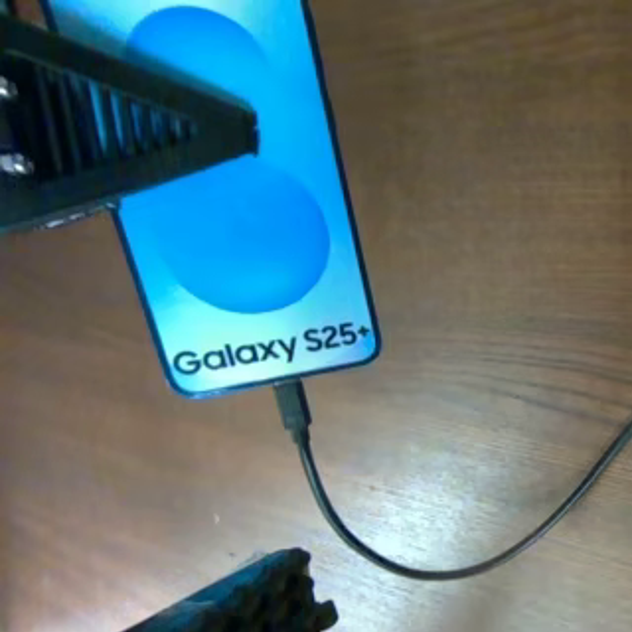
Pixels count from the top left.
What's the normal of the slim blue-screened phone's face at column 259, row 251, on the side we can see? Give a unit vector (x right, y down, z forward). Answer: x=-0.03, y=0.19, z=-0.98
